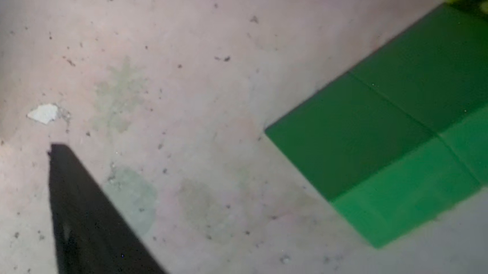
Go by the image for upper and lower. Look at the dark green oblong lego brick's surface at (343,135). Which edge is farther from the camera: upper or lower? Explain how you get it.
Normal (right, down, forward): (-0.42, -0.44, -0.79)
Result: the upper edge
